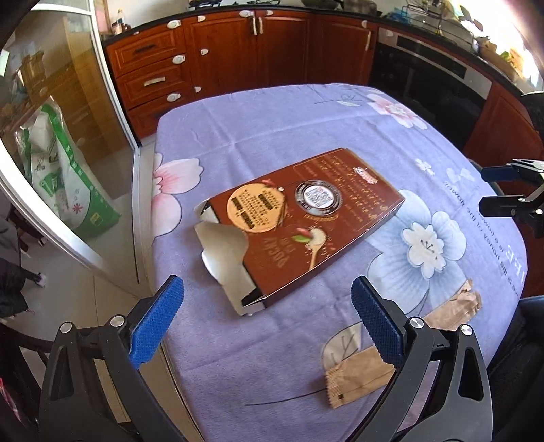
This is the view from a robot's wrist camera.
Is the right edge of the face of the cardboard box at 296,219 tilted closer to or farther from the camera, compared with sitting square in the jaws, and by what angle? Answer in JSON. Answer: {"direction": "closer", "degrees": 2}
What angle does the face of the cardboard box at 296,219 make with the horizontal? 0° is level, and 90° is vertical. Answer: 0 degrees
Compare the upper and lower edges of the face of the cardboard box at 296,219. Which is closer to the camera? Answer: lower
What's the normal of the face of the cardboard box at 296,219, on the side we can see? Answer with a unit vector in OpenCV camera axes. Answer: (0.01, -0.57, -0.82)
